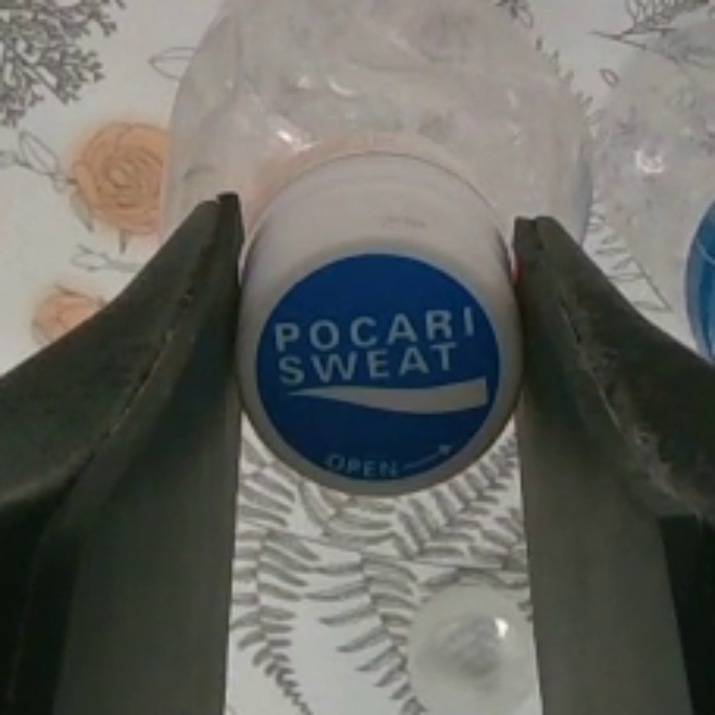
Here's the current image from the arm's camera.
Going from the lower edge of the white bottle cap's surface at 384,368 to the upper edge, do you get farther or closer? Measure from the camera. Closer
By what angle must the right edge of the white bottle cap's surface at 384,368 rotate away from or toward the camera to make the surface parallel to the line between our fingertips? Turn it toward the camera by 4 degrees
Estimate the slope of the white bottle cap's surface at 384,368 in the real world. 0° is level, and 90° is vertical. 5 degrees
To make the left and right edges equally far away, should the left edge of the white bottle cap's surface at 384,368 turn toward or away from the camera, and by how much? Turn it away from the camera by 3 degrees
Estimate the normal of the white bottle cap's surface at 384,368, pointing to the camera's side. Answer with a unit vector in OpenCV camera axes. x=0.03, y=0.33, z=-0.94
